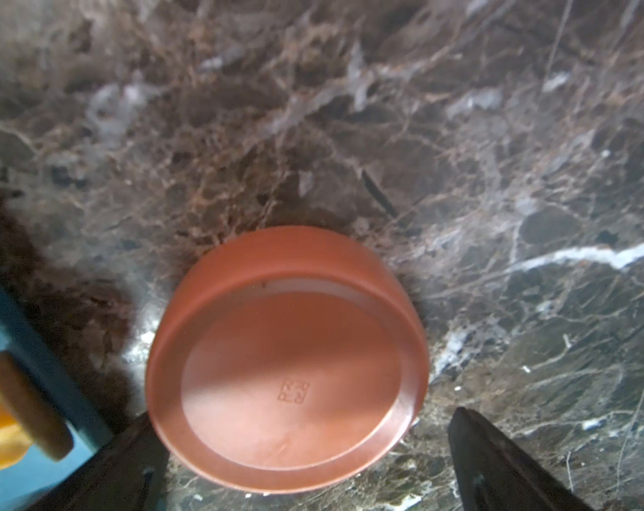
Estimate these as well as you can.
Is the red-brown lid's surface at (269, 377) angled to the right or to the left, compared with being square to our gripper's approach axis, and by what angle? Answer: Right by 7 degrees.
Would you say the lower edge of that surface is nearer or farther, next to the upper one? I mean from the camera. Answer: Farther.
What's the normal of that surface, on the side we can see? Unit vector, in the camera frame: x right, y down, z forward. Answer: x=0.16, y=0.39, z=-0.90
